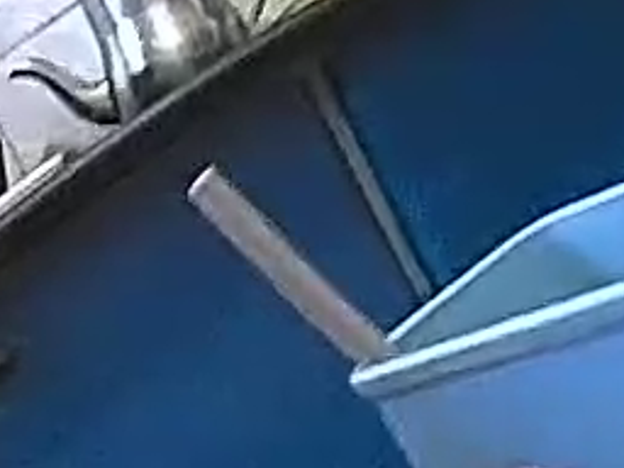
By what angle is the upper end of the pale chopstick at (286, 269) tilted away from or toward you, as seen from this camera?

Toward me by 10 degrees

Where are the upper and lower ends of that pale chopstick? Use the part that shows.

(196, 176) and (378, 360)

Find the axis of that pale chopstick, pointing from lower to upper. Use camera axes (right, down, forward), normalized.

[-0.71, -0.69, -0.17]

